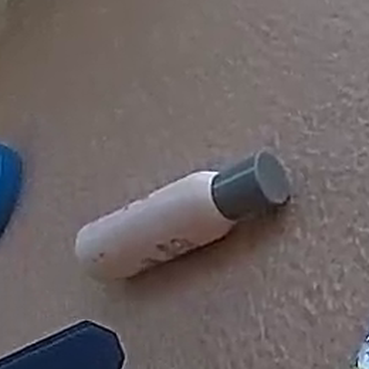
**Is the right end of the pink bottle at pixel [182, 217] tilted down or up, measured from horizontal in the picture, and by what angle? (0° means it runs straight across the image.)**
Up by 23 degrees

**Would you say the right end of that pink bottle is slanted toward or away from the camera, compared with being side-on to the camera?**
Toward the camera

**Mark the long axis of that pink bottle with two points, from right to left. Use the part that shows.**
[286, 173] and [79, 262]

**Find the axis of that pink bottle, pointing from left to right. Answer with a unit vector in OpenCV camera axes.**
x=0.77, y=-0.34, z=-0.54

